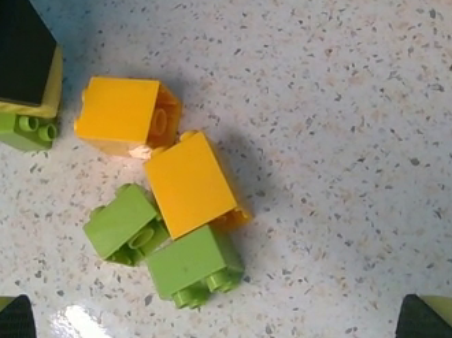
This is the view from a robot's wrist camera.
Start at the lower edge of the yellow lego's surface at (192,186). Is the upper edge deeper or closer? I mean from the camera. Deeper
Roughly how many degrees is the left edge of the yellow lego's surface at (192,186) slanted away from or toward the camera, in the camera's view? 19° away from the camera
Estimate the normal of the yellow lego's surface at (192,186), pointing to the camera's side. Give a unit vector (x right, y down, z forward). [-0.26, -0.26, -0.93]
